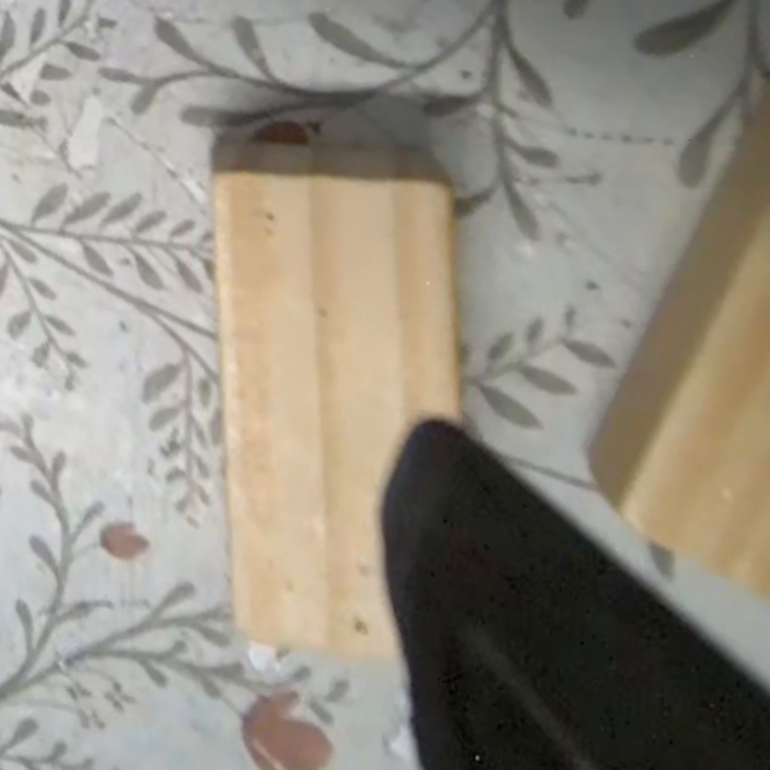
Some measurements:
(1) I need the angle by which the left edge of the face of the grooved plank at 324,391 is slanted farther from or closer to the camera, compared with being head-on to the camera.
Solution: 3° closer
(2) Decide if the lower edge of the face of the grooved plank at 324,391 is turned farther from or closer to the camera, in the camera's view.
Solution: farther
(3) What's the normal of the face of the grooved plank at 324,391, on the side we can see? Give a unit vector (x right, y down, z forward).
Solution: x=0.09, y=0.42, z=-0.90
